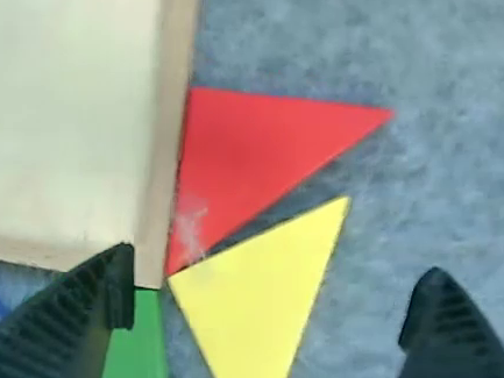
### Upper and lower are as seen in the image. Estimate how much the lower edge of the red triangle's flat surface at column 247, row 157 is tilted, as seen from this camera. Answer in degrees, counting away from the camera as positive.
0

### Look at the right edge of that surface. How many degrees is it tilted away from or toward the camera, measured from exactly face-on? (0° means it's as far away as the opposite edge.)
Toward the camera by 1°

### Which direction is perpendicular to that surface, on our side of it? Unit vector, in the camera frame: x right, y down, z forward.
x=-0.01, y=0.06, z=-1.00

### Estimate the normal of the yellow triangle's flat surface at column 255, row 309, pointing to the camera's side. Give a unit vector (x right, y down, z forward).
x=-0.01, y=0.07, z=-1.00

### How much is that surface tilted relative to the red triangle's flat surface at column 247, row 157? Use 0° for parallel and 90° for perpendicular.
1°

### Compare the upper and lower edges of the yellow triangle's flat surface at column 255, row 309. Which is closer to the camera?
The upper edge

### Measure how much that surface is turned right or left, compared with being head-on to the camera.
Left by 1°

